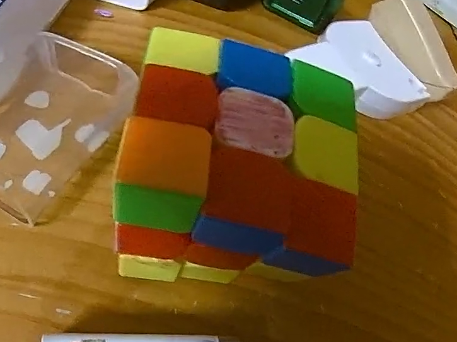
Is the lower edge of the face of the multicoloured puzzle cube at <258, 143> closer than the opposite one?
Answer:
yes
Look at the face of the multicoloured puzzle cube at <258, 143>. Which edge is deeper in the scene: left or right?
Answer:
right
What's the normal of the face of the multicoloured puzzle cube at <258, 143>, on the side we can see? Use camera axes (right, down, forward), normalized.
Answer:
[0.27, -0.44, -0.86]
